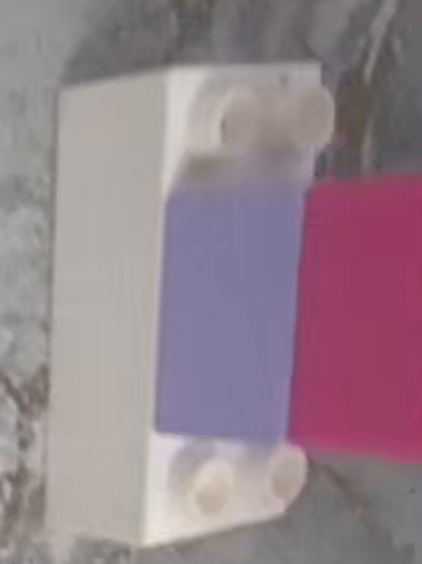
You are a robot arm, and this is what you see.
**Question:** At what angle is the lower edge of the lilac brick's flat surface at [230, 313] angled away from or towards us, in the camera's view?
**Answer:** 6 degrees away

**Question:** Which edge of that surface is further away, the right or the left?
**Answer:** left

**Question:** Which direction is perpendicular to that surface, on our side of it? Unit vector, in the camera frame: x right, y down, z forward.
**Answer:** x=-0.55, y=0.08, z=-0.83

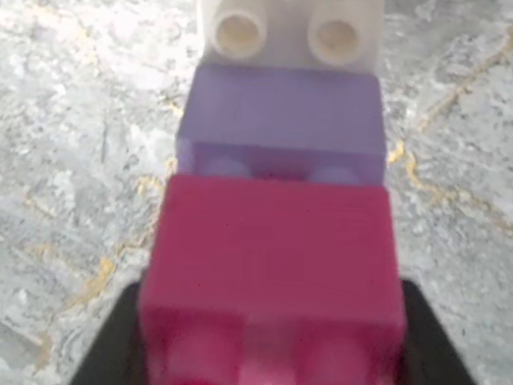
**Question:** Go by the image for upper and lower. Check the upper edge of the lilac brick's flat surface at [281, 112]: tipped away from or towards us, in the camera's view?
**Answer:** away

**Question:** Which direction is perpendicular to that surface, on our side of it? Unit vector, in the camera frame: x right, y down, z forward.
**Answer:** x=0.00, y=-0.61, z=-0.79

